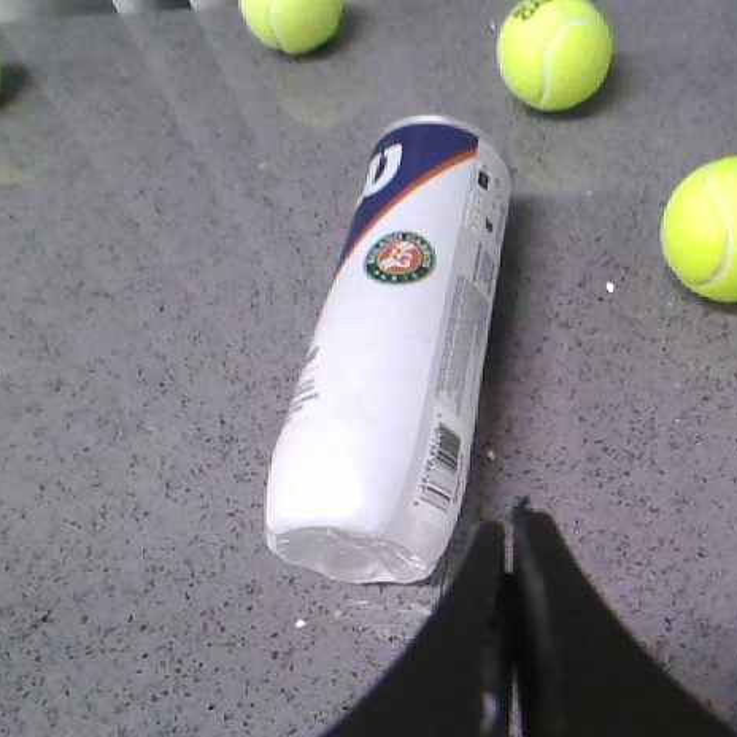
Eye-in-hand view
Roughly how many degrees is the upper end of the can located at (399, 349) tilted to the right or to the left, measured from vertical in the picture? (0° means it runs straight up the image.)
15 degrees right
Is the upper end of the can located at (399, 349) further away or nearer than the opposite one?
further away
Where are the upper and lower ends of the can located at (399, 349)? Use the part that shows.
(457, 120) and (338, 579)
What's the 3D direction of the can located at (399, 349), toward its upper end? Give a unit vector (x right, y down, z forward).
[0.23, -0.84, 0.50]
